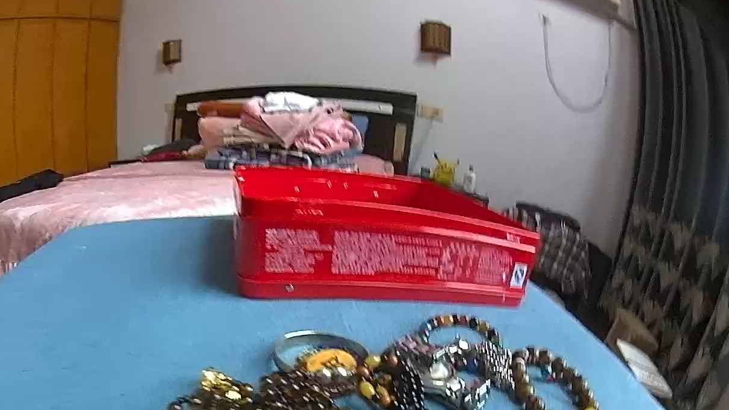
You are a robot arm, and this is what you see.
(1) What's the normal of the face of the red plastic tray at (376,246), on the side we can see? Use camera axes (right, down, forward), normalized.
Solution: (0.32, 0.20, -0.93)
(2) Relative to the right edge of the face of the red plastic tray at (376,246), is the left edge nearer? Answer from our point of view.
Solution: Yes
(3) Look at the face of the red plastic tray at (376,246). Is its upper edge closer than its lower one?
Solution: Yes
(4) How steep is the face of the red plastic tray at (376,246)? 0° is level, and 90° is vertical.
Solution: 90°
